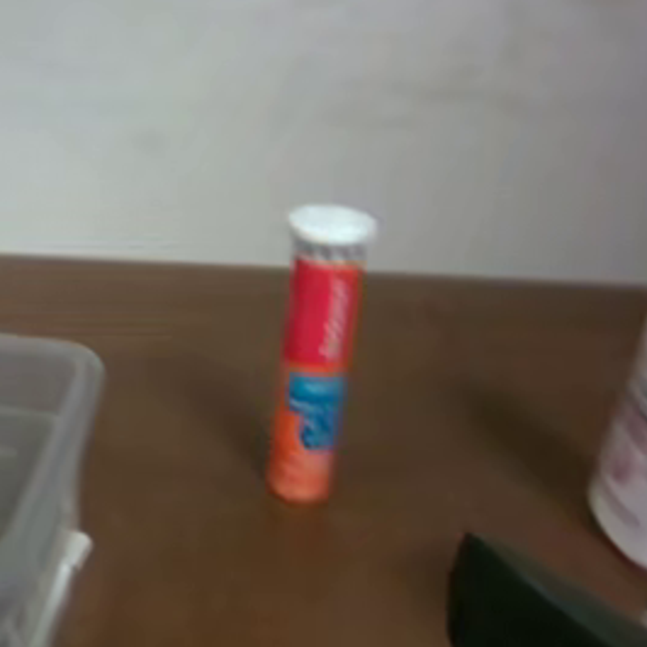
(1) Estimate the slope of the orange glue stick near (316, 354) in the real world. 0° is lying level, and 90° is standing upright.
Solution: 89 deg
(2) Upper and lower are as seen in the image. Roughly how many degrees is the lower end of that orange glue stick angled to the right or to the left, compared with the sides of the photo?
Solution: 8 deg left
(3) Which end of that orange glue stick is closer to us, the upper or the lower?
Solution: upper
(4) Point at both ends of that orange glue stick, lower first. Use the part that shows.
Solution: (295, 502) and (336, 207)
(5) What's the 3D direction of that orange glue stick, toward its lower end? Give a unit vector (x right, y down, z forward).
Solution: x=-0.12, y=0.87, z=0.48
